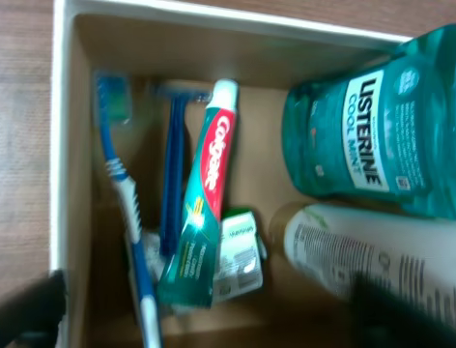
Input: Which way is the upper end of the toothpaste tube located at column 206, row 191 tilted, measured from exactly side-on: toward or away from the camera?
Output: Away
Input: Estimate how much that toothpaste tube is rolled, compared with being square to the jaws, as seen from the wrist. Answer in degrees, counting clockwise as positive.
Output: 12
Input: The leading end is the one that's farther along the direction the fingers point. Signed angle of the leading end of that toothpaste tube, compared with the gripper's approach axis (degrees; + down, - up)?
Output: -52
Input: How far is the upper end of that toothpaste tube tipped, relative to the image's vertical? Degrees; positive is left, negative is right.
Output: -10
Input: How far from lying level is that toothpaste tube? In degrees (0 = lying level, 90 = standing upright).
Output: 10 deg
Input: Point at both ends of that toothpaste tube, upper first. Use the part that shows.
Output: column 226, row 80 and column 185, row 307
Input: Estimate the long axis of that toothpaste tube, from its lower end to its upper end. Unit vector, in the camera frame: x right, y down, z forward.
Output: x=0.16, y=-0.96, z=0.21
